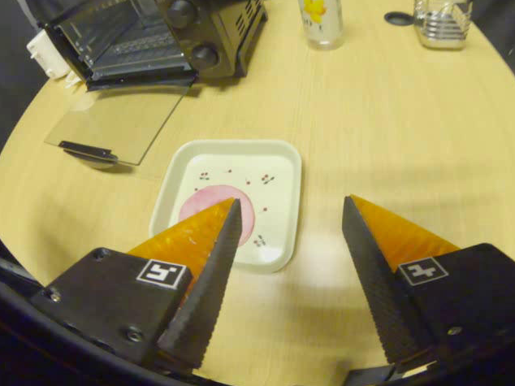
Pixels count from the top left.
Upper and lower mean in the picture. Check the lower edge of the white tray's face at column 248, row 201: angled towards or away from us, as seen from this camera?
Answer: Towards
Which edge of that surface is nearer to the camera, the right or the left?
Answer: Right
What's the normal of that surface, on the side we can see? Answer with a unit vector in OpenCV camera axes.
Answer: (-0.29, -0.28, -0.91)
